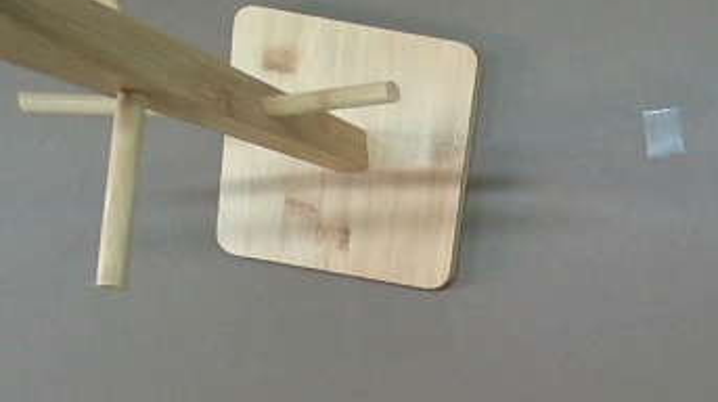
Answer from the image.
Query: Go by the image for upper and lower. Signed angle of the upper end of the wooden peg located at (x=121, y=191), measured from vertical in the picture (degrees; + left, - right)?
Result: -6
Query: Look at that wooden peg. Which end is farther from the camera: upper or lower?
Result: Upper
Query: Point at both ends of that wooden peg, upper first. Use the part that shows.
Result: (x=132, y=91) and (x=110, y=288)
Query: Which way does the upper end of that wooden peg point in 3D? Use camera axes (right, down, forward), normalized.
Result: x=0.11, y=-0.93, z=0.35
